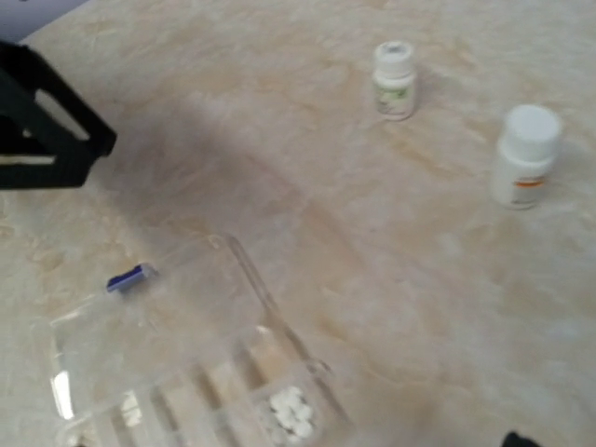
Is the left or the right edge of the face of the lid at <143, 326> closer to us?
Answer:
right
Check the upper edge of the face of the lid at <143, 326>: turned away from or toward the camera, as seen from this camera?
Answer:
away
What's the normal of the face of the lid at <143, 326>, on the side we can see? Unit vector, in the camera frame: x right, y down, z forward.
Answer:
(-0.15, -0.59, -0.80)
